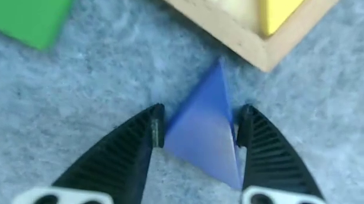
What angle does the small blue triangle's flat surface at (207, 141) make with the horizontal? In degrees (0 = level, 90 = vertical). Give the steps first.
Normal (right, down, forward): (-0.06, 0.49, -0.87)
Up: (-0.02, 0.54, -0.84)
Result: 4°.
